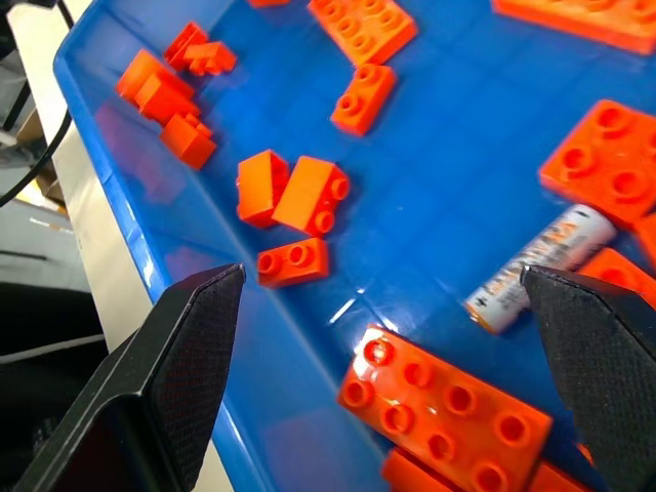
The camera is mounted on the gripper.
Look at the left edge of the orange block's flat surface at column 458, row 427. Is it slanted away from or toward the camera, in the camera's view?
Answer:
away from the camera
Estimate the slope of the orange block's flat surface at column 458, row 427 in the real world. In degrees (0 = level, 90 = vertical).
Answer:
5 degrees
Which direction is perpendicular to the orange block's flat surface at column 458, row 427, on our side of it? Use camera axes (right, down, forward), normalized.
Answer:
[-0.50, -0.35, -0.79]
